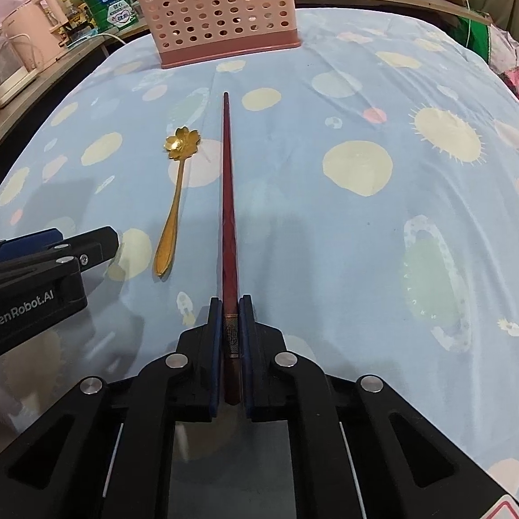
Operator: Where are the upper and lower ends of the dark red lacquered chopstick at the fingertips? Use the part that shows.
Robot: [225, 92] and [233, 404]
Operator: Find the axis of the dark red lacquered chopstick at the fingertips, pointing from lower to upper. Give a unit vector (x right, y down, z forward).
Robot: [-0.08, -0.86, 0.50]
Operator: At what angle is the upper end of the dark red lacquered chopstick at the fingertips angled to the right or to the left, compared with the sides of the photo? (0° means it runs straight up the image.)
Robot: To the left by 1 degree.
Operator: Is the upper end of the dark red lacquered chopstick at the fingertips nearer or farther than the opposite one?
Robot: Farther.
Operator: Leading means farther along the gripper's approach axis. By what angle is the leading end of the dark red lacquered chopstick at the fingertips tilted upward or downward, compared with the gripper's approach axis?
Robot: Upward by 41 degrees.
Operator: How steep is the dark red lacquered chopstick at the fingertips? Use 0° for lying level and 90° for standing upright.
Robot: 2 degrees.
